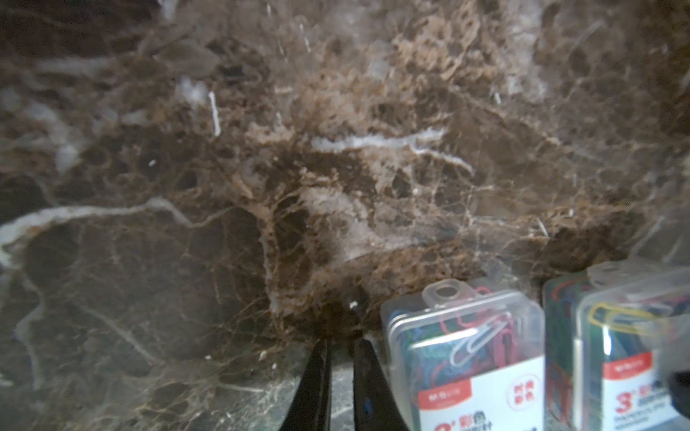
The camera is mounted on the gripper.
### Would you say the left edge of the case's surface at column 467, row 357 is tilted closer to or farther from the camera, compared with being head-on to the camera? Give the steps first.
Normal (right, down, forward): [0.11, -0.06, -0.99]
Result: closer

